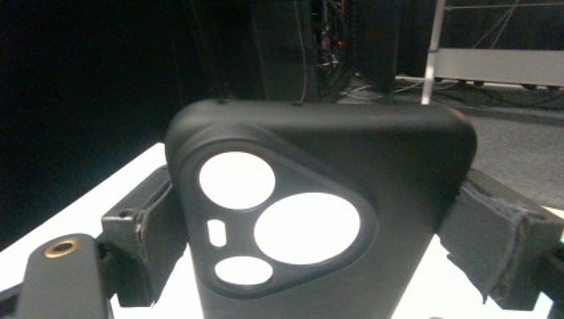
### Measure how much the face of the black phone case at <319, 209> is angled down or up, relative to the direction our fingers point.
9° down

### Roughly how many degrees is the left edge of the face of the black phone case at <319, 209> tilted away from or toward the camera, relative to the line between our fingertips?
4° toward the camera

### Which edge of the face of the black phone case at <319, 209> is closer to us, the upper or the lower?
the upper edge

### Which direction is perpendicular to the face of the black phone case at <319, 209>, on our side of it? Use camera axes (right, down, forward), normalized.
x=0.07, y=0.45, z=-0.89

